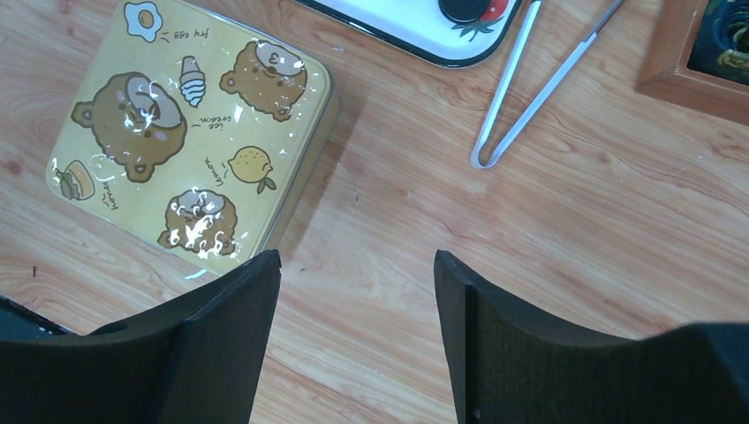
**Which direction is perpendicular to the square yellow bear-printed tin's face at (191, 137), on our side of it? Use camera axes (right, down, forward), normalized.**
(-0.03, 0.00, -1.00)

